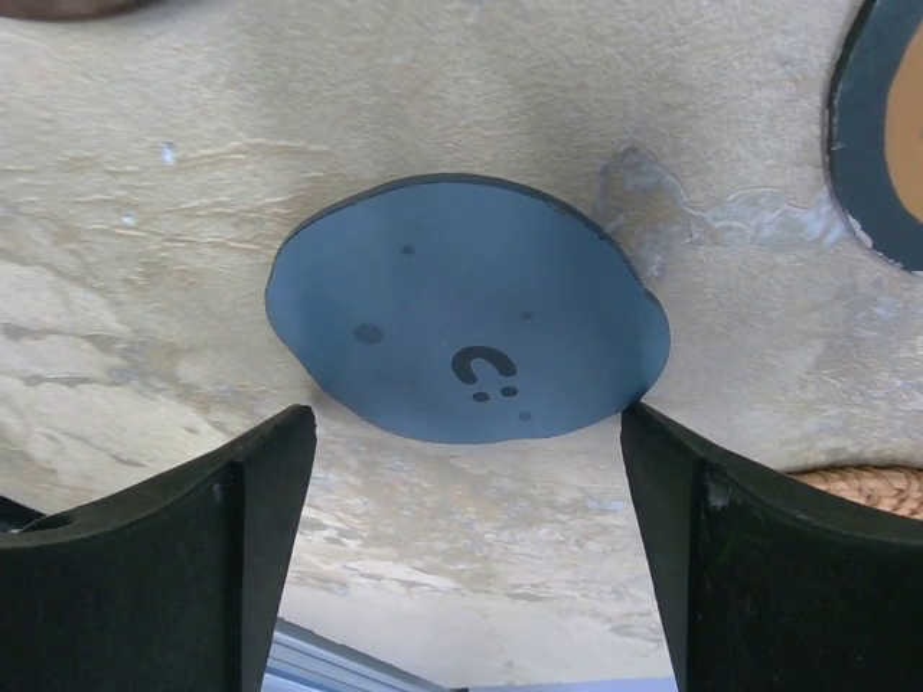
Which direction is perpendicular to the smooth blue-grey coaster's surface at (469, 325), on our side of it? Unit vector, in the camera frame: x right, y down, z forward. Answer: [-0.06, 0.73, -0.68]
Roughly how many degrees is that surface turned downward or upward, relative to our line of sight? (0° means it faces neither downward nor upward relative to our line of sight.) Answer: Down by 45 deg
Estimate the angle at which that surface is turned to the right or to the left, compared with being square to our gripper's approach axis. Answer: Left by 3 deg
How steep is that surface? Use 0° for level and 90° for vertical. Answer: 1 deg
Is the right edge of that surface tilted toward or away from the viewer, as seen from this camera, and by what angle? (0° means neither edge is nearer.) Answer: Toward by 4 deg
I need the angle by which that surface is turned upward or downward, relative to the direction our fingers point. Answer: Up by 3 deg
